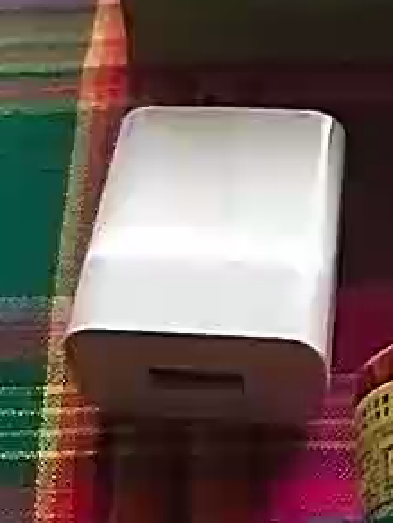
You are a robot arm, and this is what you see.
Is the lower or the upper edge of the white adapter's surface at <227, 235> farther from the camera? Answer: The upper edge
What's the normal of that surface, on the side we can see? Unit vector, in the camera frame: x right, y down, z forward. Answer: x=-0.09, y=-0.63, z=-0.77
